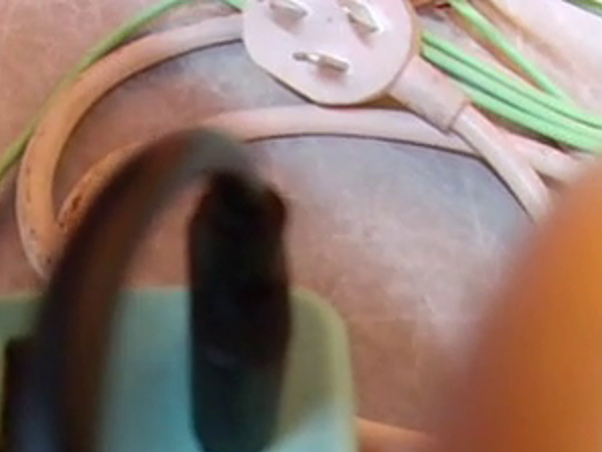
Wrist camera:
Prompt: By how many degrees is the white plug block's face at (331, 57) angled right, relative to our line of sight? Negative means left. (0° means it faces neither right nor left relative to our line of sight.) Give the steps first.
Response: Normal (right, down, forward): [-0.32, 0.20, -0.93]
Result: -16

